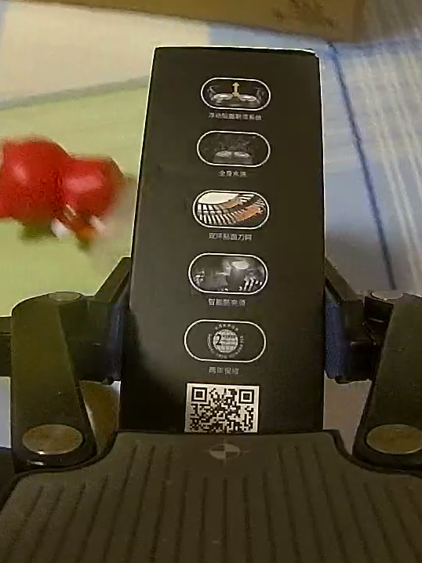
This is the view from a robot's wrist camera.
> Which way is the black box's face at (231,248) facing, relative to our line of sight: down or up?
Up.
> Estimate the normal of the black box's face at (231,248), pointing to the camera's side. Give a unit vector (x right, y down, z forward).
x=-0.02, y=-0.18, z=-0.98
